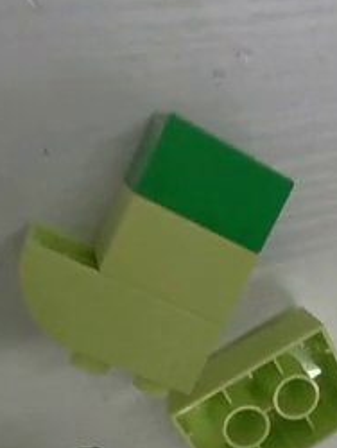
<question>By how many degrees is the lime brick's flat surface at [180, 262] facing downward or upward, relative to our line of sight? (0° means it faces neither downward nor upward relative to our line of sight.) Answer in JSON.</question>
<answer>{"direction": "down", "degrees": 10}</answer>
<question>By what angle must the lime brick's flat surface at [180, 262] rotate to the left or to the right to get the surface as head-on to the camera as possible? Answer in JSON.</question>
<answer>{"turn": "left", "degrees": 8}</answer>
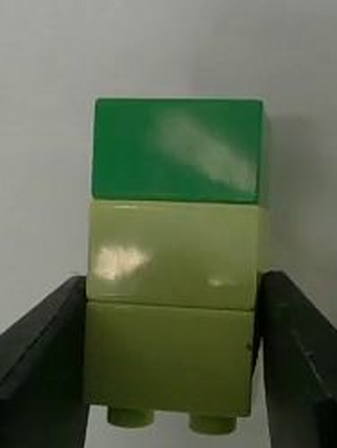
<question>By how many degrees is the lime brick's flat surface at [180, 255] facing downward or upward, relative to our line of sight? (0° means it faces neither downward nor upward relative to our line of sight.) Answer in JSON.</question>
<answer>{"direction": "down", "degrees": 4}</answer>
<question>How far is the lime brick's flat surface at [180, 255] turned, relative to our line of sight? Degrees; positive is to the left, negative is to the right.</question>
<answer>7</answer>
